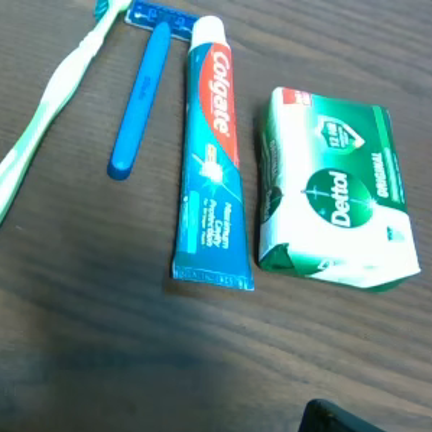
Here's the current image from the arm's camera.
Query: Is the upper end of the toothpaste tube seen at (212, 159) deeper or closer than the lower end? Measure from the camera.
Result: deeper
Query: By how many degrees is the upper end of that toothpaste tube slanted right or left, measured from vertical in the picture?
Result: left by 1 degree
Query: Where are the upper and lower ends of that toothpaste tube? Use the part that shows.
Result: (208, 16) and (214, 289)
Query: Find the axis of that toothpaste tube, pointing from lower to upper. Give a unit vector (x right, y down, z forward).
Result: (-0.03, -0.89, 0.45)
